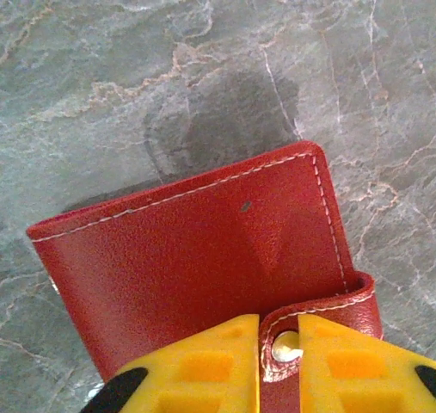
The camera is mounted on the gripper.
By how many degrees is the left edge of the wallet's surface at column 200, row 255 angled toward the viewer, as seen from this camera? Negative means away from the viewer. -6
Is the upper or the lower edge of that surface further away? Lower.
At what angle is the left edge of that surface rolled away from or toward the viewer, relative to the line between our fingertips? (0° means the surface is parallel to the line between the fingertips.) Toward by 7°.
